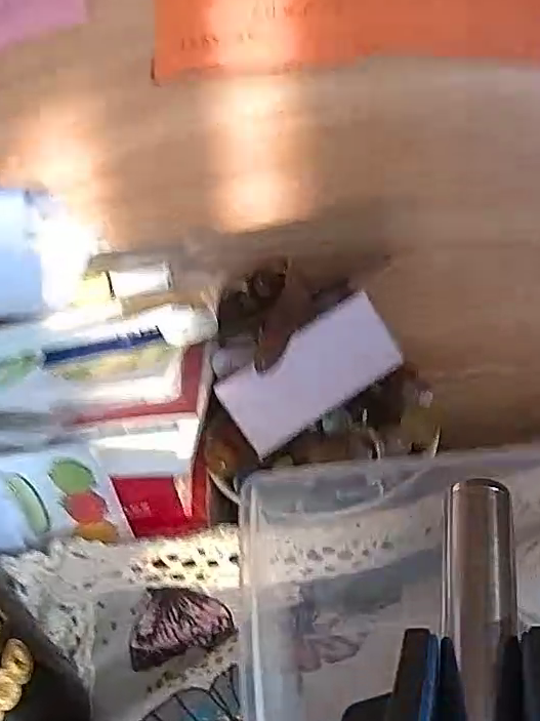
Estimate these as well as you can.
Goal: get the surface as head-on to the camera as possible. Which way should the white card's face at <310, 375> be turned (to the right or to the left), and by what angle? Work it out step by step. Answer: Normal (right, down, forward): x=0.04, y=0.23, z=-0.97
Result: turn it 6 degrees to the left
